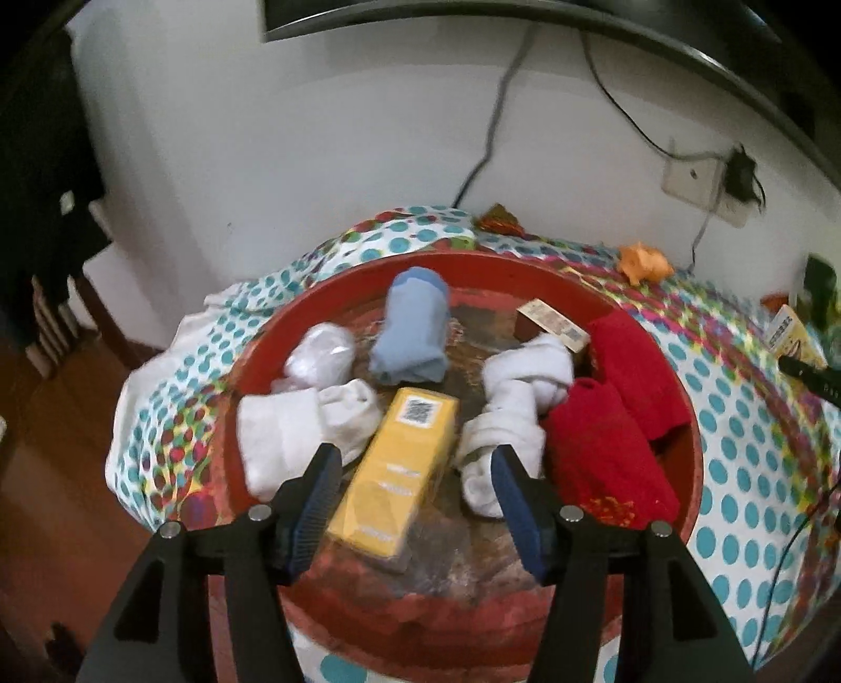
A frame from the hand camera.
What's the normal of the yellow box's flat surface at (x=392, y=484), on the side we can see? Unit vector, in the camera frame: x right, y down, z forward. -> x=-0.01, y=-0.71, z=-0.70
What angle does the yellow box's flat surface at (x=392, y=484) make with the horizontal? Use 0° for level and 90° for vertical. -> 1 degree
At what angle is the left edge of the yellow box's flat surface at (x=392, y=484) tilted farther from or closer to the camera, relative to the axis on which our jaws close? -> 2 degrees farther
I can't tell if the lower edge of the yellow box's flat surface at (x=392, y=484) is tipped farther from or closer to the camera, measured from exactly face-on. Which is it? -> Closer
